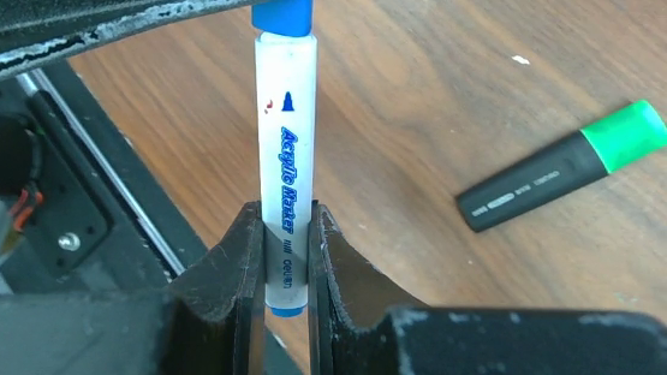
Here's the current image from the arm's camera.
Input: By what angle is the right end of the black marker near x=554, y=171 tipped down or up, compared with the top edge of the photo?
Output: 27 deg up.
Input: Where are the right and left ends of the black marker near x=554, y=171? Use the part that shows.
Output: x=660, y=117 and x=464, y=216
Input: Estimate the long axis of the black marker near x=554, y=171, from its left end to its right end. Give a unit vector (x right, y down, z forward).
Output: x=0.83, y=-0.48, z=-0.30
